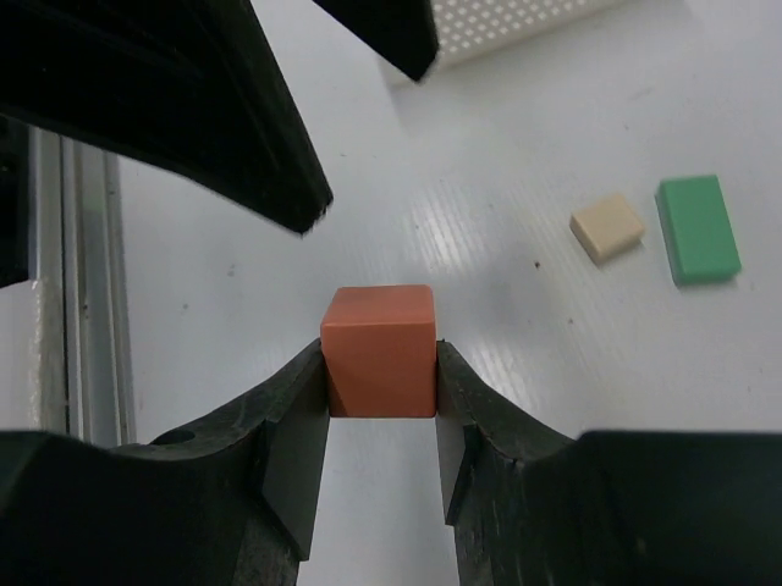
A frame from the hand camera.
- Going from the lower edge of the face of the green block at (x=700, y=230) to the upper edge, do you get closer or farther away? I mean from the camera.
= Farther away
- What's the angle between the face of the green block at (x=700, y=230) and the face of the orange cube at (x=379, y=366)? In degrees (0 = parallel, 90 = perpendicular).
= 38 degrees
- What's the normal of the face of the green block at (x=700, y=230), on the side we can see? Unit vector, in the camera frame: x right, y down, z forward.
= [-0.25, -0.31, -0.92]
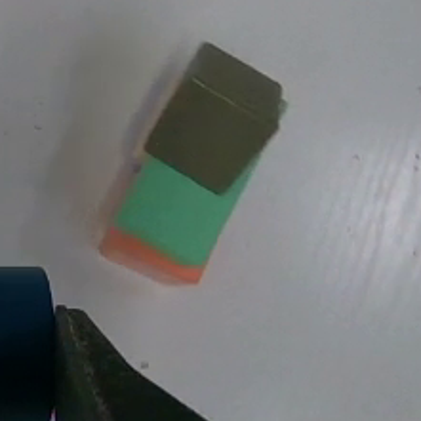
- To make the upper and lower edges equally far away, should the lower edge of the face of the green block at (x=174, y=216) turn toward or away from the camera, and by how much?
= Turn it 2 degrees away from the camera
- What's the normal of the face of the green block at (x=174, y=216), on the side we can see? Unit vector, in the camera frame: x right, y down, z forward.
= [0.28, -0.03, -0.96]
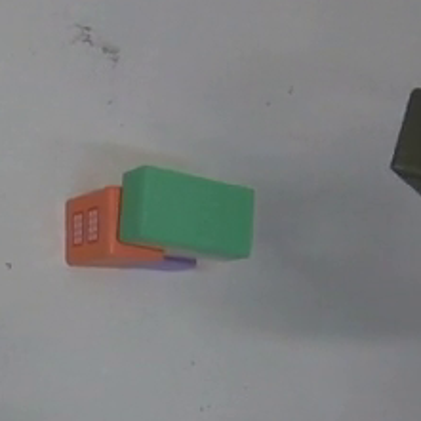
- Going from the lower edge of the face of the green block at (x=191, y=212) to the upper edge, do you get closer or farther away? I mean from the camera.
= Farther away
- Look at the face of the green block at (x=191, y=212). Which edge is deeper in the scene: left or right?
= Right
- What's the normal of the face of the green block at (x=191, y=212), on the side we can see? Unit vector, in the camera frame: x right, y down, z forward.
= [0.68, -0.17, -0.72]
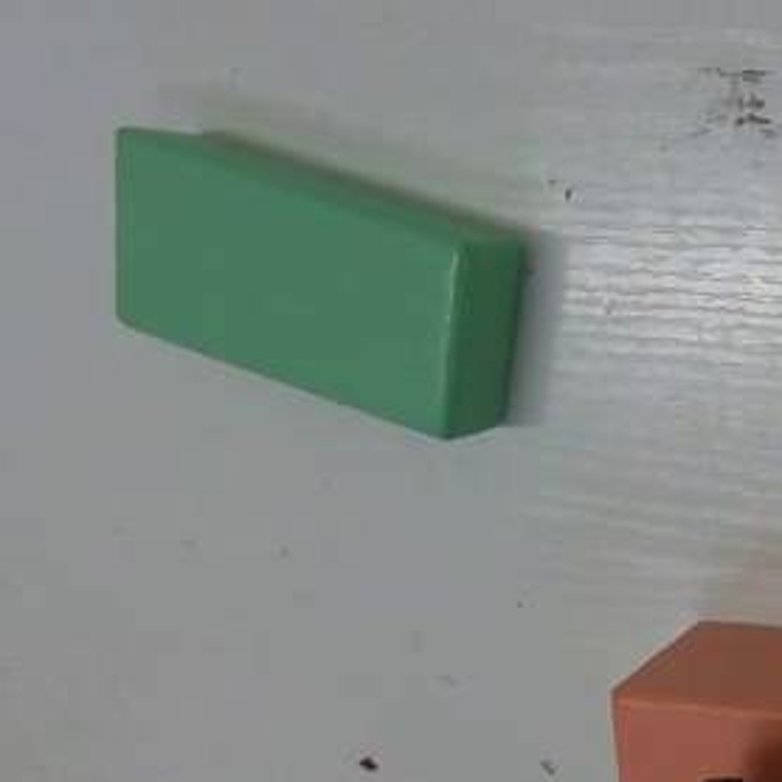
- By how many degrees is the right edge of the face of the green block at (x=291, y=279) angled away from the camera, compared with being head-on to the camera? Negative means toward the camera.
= -42
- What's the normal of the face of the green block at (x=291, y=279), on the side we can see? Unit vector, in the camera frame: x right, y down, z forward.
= [-0.62, 0.15, -0.77]
